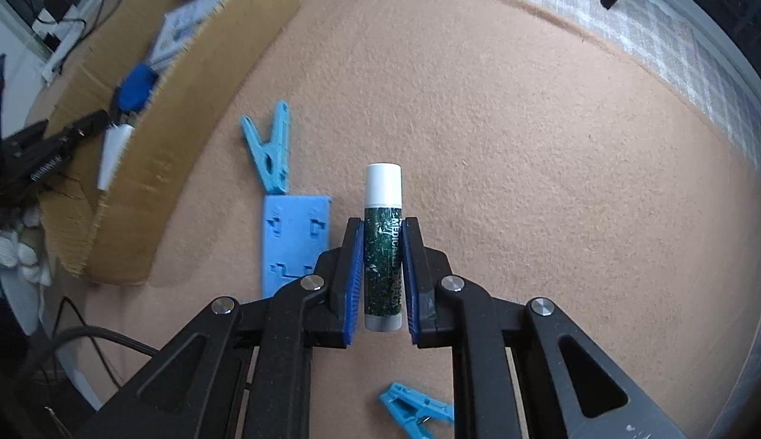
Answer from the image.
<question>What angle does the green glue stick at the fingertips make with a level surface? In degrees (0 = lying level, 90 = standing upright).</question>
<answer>6 degrees</answer>
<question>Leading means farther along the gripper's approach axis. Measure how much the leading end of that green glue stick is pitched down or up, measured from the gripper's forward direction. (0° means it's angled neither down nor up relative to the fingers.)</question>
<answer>up by 61 degrees</answer>
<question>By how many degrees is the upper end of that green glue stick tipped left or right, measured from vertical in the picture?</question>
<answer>0 degrees</answer>
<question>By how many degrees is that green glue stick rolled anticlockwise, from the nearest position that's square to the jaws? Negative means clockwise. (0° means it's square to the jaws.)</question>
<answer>0</answer>
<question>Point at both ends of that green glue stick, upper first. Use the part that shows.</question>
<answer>(383,163) and (382,331)</answer>
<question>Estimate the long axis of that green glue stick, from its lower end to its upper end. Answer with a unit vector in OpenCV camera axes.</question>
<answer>[0.00, -1.00, 0.02]</answer>
